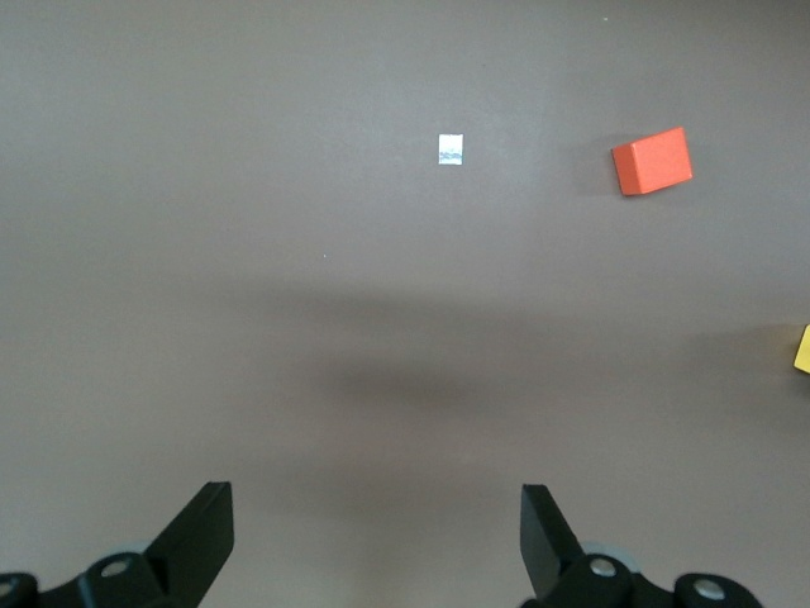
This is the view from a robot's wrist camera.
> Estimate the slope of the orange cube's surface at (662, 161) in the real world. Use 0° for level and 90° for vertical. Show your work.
Normal (right, down, forward): [-0.04, 0.25, -0.97]
Up: [-0.04, 0.21, -0.98]
Result: 2 degrees
